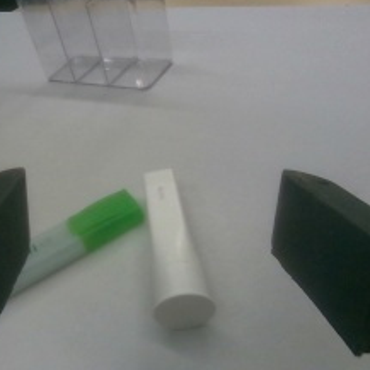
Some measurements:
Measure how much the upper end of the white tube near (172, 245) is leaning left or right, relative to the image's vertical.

Left by 10°.

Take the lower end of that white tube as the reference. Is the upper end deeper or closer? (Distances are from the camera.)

Deeper.

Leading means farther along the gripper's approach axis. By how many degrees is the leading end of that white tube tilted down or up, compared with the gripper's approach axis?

Up by 19°.

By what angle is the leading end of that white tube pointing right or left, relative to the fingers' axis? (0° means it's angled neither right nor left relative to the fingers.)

Left by 1°.

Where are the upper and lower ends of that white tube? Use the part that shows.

(159, 170) and (187, 327)

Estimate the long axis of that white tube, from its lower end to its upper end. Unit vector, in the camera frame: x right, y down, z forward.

(-0.16, -0.64, 0.75)

